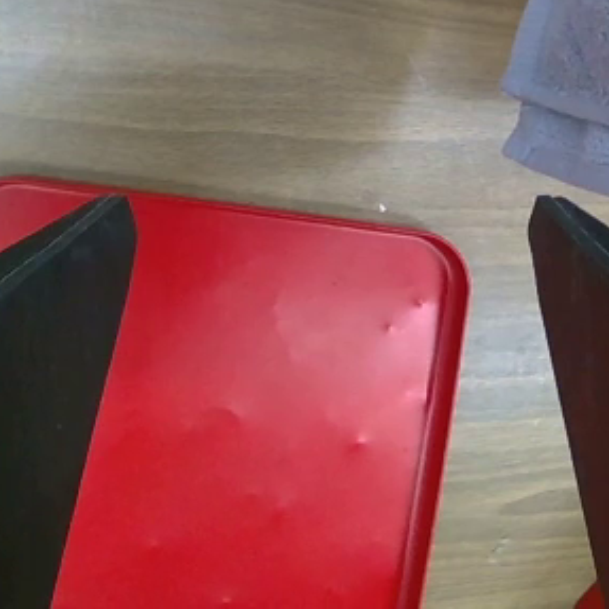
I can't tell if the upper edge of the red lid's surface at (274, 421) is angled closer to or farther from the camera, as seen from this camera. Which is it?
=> Closer to the camera
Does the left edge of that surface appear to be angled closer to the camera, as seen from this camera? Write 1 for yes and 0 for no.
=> 1
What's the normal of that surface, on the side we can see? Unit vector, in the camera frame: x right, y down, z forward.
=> (0.19, 0.24, -0.95)
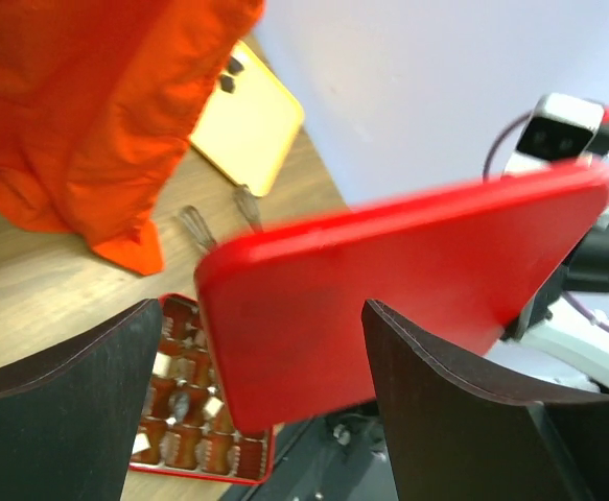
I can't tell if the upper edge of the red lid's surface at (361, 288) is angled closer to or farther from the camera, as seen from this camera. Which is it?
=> Closer to the camera
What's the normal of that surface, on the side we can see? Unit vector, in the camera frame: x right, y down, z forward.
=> (0.32, 0.72, -0.62)
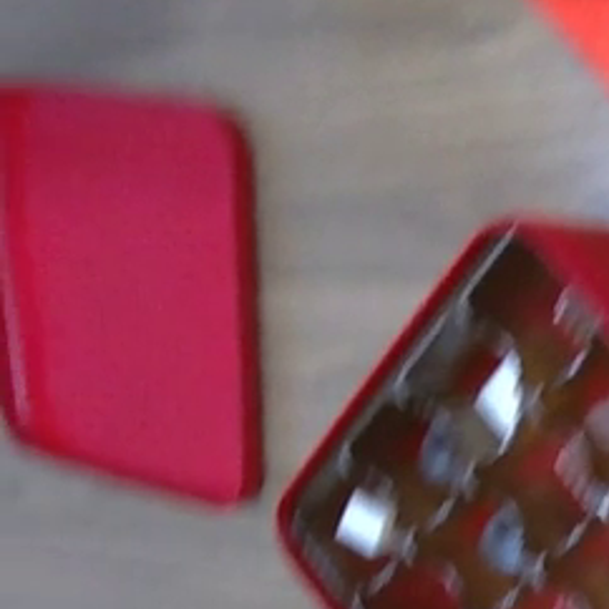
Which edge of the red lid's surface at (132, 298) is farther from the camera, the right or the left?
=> The left edge
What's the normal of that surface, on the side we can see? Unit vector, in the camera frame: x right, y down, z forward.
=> (-0.77, 0.05, -0.64)
